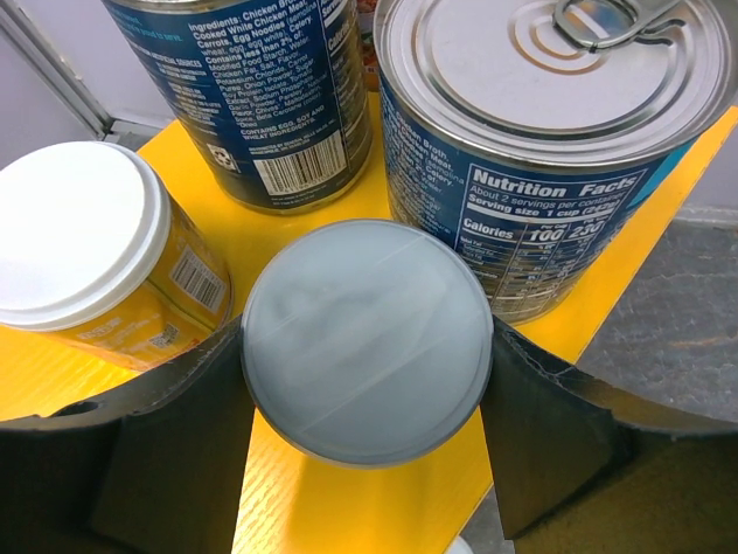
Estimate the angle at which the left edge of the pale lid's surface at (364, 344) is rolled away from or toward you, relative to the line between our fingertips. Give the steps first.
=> Normal (right, down, forward): x=-0.04, y=-0.29, z=-0.95
Line between the fingertips: x=1.00, y=0.00, z=0.00
Result: 2 degrees away
